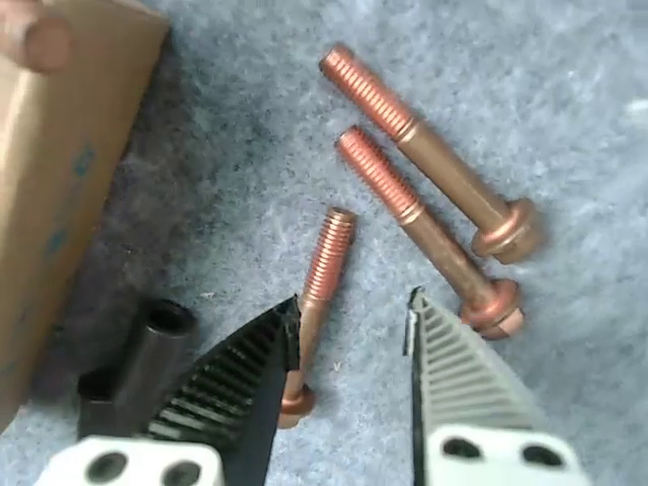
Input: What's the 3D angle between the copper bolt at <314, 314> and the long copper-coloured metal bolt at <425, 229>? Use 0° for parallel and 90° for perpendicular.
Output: 53°
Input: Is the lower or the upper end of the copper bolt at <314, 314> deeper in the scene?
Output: lower
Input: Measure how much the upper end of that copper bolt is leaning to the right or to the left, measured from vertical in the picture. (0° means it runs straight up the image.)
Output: 13° right
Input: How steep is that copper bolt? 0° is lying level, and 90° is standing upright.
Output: 0°
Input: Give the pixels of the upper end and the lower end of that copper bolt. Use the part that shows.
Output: <338, 208> and <288, 429>
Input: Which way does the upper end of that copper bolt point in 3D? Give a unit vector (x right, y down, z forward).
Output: (0.20, -0.90, -0.38)
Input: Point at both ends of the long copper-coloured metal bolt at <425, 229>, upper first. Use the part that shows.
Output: <344, 132> and <511, 333>
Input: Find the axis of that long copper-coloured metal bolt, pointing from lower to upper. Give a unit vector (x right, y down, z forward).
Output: (-0.65, -0.72, -0.23)
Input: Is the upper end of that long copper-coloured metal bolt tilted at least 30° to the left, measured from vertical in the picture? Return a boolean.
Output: true
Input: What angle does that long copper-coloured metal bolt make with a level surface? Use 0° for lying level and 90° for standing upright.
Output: 1°
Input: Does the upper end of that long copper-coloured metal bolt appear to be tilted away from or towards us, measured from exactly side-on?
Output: towards
